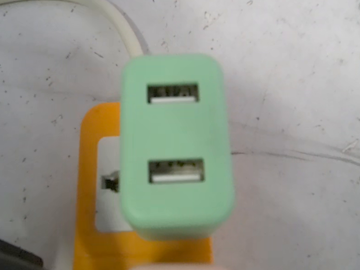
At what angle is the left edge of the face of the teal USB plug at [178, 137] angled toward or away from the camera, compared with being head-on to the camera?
0°
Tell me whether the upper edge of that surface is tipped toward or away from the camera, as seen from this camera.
Away
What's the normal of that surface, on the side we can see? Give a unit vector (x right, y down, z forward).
x=0.01, y=-0.37, z=-0.93
